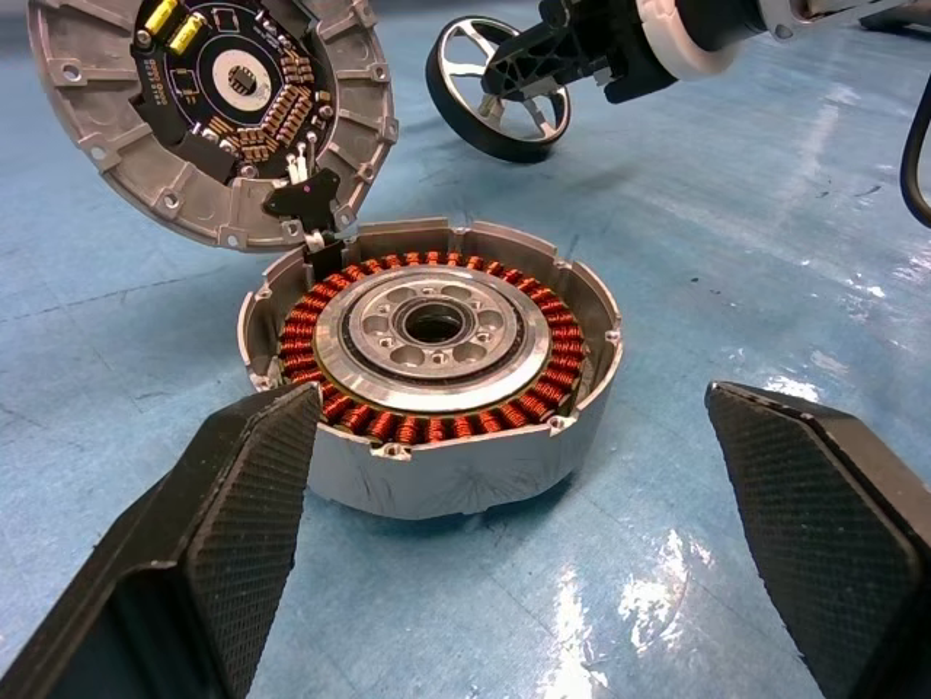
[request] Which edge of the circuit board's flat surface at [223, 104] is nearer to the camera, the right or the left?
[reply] left
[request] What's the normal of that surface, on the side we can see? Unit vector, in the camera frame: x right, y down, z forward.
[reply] x=0.66, y=0.05, z=-0.75
